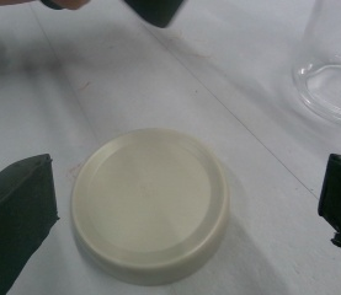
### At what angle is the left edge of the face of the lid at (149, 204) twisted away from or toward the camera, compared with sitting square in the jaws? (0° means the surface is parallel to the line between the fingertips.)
5 degrees away

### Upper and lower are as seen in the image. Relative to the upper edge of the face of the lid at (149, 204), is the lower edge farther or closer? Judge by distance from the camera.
Closer

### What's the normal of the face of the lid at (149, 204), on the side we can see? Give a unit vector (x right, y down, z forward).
(-0.05, -0.60, -0.80)

